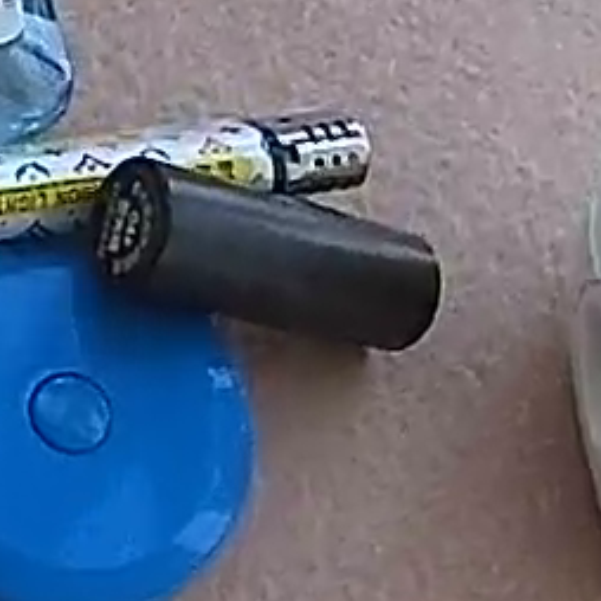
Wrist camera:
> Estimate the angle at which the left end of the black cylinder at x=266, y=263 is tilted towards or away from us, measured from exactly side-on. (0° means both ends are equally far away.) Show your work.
Ends: left x=89, y=223; right x=440, y=305
Axis, right to left (right, down, forward): x=-0.72, y=-0.15, z=-0.68
Result: 42 deg towards
